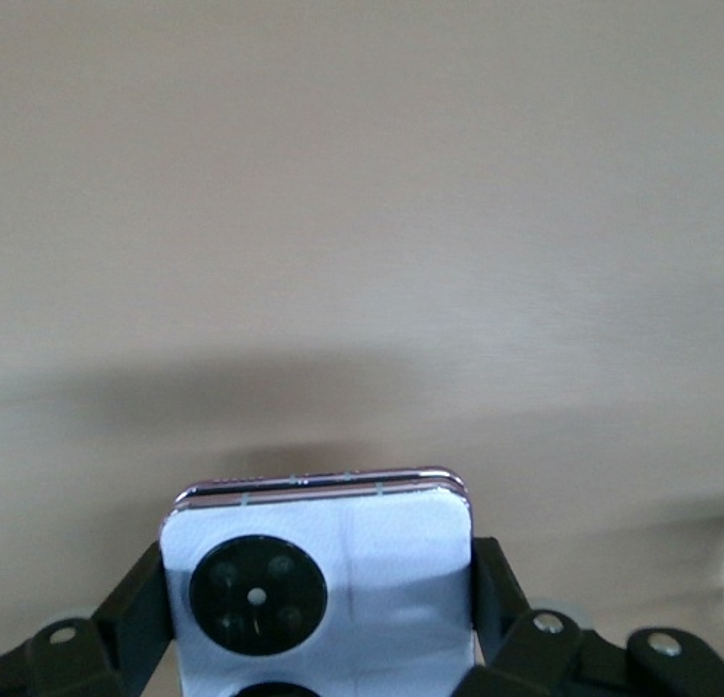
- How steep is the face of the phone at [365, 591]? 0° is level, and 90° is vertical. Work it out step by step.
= Normal (right, down, forward): x=0.06, y=0.11, z=-0.99
Up: x=0.01, y=-0.03, z=-1.00
Result: 9 deg
